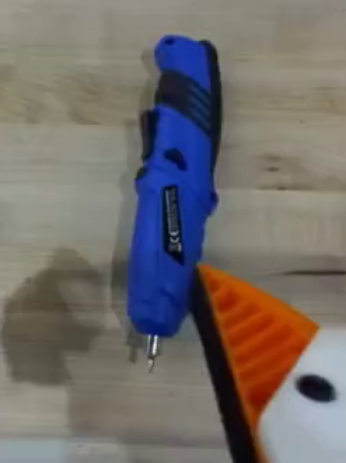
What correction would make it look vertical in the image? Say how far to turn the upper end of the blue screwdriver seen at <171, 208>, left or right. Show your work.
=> Ends: upper <196, 36>; lower <147, 370>
Result: turn it left by 8 deg
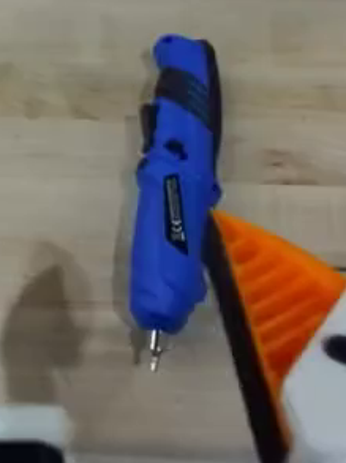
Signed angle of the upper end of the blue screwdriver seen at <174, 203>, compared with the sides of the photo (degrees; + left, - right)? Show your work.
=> Ends: upper <194, 36>; lower <154, 370>
Result: -7
